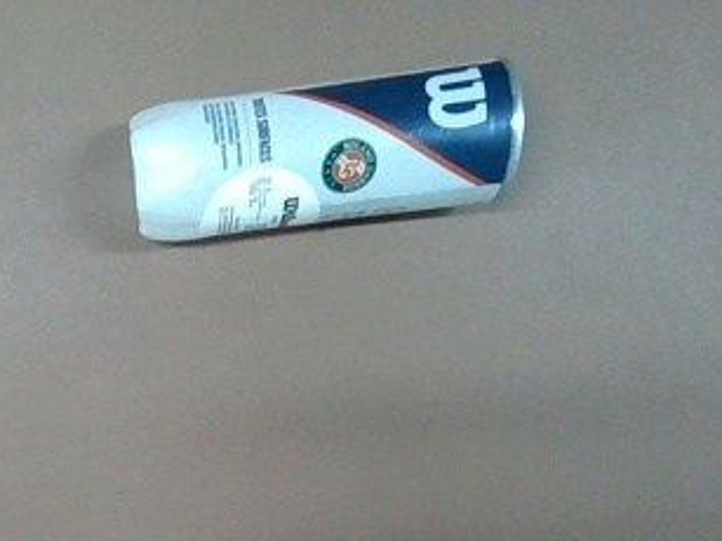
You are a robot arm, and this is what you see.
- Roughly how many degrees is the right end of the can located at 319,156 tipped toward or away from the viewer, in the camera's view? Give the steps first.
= Ends: right 523,127; left 134,182
Axis, left to right (right, down, forward): x=0.97, y=-0.09, z=0.22
Result: 11 degrees away
